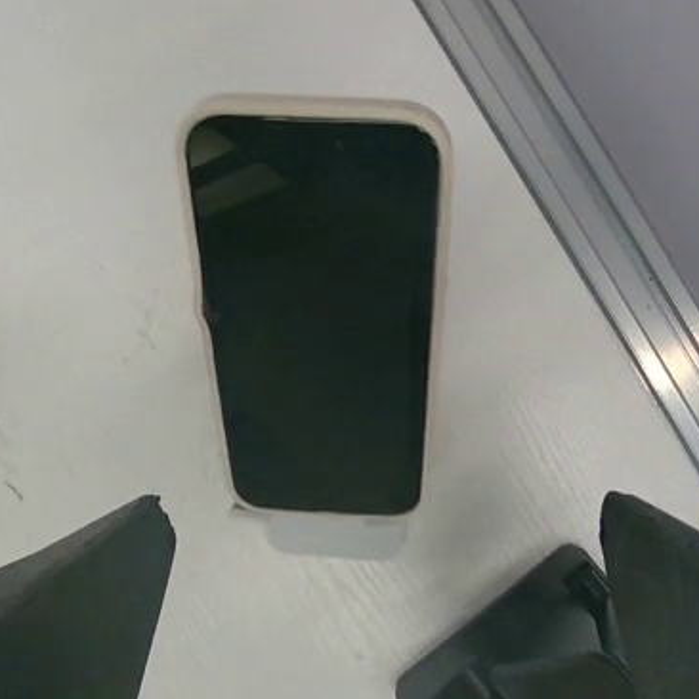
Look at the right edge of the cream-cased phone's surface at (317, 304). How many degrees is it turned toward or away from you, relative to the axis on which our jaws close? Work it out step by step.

Normal (right, down, forward): [-0.09, 0.55, -0.83]
Line between the fingertips: [1.00, -0.01, -0.06]
Result: 3 deg toward me

